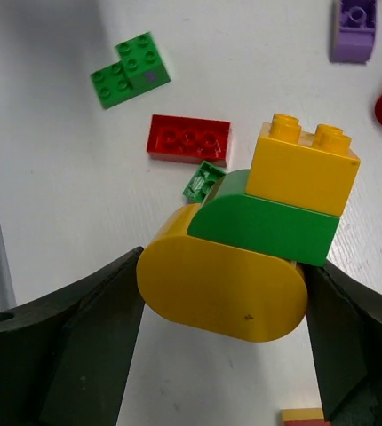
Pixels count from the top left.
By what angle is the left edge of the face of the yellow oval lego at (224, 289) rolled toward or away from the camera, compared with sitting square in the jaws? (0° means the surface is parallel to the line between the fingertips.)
3° away
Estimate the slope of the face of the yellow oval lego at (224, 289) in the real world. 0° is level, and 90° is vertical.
28°
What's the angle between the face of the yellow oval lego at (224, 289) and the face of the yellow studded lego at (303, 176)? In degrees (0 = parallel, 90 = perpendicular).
1°
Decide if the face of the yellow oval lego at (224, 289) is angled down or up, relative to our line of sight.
down
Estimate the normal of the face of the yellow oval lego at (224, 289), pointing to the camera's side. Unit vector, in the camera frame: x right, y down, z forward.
[-0.19, 0.34, -0.92]
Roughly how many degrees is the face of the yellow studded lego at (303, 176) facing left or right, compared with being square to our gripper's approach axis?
4° left
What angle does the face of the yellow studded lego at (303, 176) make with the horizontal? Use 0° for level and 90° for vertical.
29°
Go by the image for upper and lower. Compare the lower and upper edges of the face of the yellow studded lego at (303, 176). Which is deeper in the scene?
lower
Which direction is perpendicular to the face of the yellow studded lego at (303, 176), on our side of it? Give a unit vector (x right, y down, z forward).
[-0.20, 0.35, -0.91]
